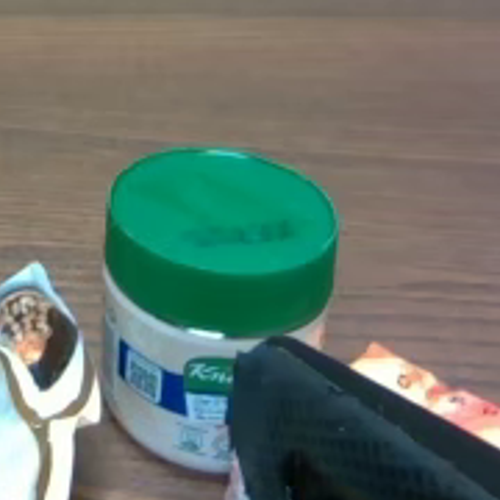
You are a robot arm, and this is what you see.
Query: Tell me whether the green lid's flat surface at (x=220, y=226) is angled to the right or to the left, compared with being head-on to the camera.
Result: right
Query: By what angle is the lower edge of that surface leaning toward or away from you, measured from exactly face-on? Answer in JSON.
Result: {"direction": "toward", "degrees": 53}
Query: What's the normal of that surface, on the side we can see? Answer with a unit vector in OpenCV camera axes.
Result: (0.10, -0.78, -0.62)
